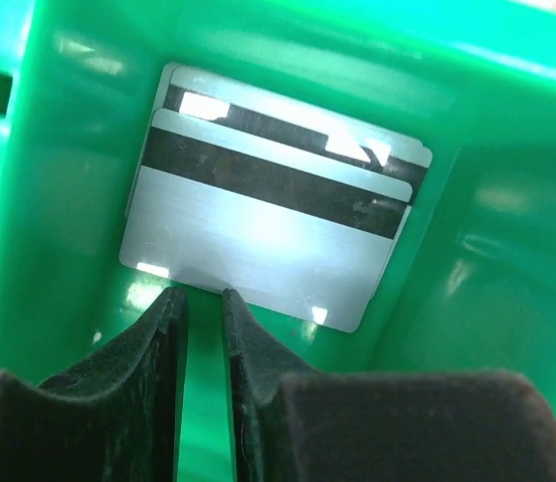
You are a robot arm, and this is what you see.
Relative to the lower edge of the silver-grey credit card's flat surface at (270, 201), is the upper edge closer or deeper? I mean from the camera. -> Closer
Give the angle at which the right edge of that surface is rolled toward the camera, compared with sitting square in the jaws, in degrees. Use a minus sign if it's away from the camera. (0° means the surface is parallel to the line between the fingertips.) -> 4
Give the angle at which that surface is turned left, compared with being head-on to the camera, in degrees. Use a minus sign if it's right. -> -3
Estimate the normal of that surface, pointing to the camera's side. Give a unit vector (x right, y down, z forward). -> (0.06, 0.27, -0.96)
